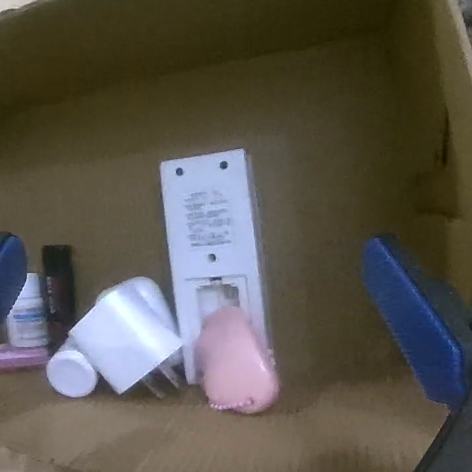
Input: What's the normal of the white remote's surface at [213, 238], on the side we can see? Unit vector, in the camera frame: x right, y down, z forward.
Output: x=-0.22, y=0.10, z=-0.97
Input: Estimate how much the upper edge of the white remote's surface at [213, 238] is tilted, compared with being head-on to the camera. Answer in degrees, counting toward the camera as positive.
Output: 6
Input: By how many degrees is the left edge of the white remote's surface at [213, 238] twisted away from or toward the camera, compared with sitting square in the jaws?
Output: 18° away
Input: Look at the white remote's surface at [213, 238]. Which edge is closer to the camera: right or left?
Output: right
